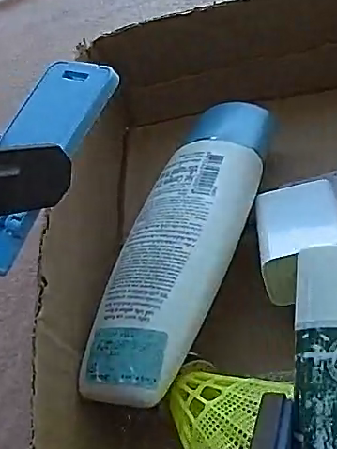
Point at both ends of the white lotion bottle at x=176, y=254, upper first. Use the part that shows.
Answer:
x=255, y=104 and x=104, y=406
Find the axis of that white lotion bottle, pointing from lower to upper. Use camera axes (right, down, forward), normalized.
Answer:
(0.41, -0.76, 0.50)
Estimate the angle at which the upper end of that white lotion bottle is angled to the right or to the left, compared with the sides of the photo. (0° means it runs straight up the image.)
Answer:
27 degrees right.
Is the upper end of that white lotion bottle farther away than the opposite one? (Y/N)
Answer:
Y
